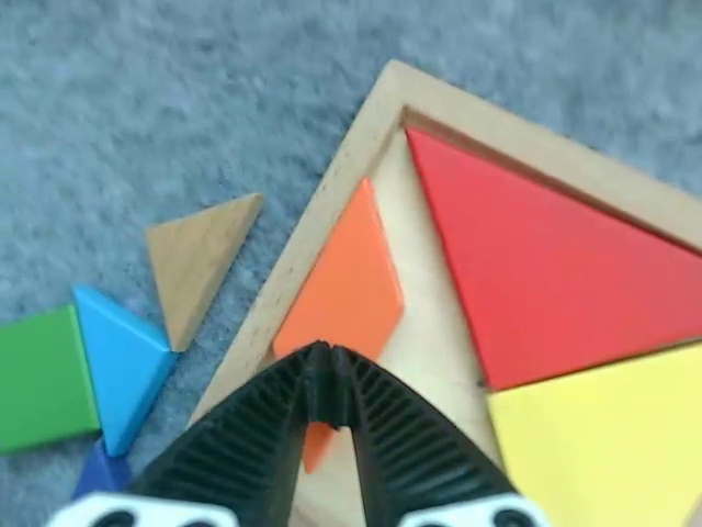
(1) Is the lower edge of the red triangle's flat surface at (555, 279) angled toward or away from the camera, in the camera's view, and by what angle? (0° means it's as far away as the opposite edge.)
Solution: toward the camera by 2 degrees
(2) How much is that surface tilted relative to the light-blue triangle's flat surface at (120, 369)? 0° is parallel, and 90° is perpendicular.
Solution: 1 degree
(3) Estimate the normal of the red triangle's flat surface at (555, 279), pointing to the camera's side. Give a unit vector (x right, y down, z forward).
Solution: (-0.19, -0.07, -0.98)
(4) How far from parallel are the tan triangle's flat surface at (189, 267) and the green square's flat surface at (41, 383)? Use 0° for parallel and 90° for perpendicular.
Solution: 4 degrees
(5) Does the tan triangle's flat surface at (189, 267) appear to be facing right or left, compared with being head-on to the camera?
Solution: left
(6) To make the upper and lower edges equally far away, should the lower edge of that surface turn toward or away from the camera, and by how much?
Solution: turn it away from the camera by 2 degrees
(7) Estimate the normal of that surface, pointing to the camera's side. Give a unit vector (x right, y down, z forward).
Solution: (-0.21, -0.03, -0.98)
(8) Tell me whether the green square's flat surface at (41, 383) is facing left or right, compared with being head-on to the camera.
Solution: left
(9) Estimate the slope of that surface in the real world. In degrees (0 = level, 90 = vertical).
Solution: 2 degrees
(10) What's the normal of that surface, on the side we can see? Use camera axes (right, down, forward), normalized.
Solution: (-0.17, -0.08, -0.98)
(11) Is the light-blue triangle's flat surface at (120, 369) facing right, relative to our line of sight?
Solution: nope
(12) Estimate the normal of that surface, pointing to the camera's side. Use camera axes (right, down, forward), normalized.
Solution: (-0.20, -0.05, -0.98)
